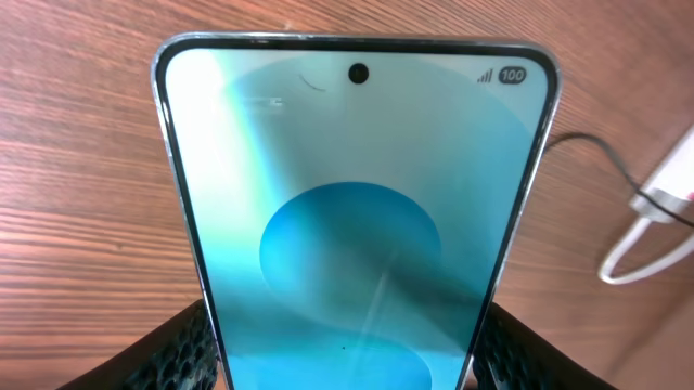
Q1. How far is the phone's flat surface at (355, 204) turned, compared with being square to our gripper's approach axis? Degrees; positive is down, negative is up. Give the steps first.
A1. Normal (right, down, forward): [0.01, 0.44, -0.90]
Fingers: [0.00, -0.44, 0.90]
Result: 0

